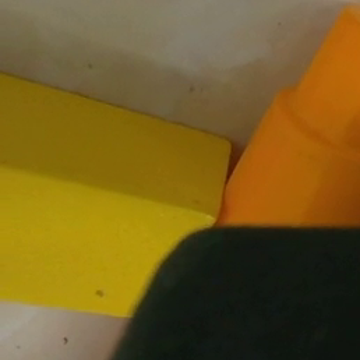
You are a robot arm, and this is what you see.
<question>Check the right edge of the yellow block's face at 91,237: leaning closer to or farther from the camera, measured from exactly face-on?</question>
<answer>closer to the camera</answer>
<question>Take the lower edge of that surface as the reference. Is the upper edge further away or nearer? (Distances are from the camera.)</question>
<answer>nearer</answer>
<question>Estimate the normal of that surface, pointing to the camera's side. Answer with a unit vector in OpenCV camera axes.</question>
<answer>(-0.12, 0.54, -0.83)</answer>
